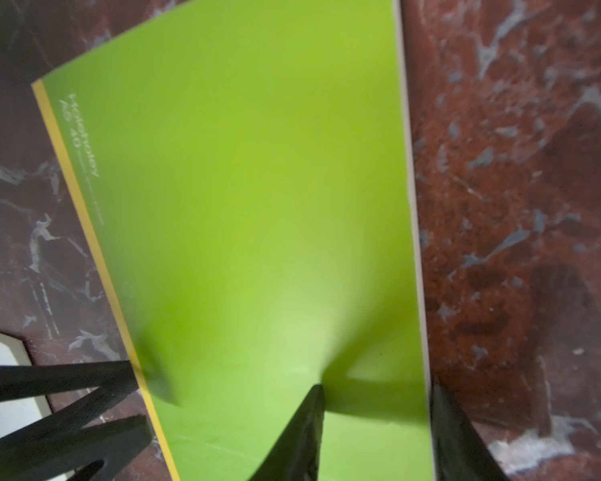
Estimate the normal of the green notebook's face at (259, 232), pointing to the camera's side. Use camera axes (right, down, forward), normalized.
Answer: [-0.52, 0.24, -0.82]
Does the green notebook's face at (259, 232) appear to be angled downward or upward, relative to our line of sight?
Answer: Downward.
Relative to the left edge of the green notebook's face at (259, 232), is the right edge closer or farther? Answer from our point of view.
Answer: Closer.
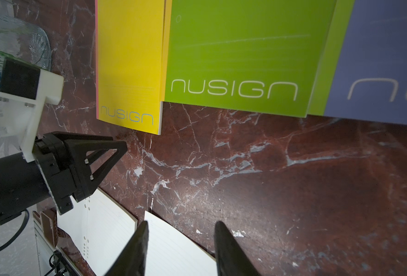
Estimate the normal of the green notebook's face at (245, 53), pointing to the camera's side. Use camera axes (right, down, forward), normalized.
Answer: [-0.40, 0.10, -0.91]
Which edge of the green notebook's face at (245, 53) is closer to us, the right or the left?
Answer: The right edge.
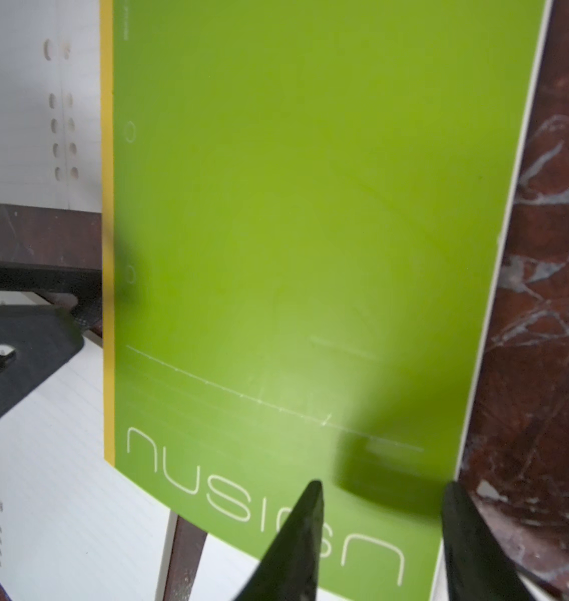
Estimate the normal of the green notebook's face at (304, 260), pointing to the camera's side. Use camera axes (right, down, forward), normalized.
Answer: [-0.57, 0.12, -0.82]
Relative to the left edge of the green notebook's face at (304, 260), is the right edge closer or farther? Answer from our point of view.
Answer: Closer.
